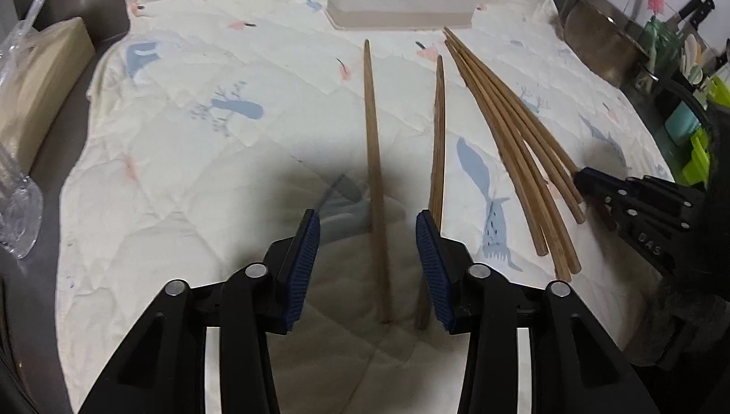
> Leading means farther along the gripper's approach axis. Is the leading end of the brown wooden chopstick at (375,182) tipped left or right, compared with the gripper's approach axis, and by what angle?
3 degrees left
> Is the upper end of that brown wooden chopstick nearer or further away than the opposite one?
further away
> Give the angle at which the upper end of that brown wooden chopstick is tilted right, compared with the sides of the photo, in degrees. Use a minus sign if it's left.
-4
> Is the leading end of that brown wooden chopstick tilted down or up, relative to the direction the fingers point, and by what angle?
36 degrees up
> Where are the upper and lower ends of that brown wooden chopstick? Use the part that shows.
(365,39) and (384,323)
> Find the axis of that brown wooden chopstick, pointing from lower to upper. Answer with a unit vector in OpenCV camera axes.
x=-0.04, y=-0.89, z=0.45
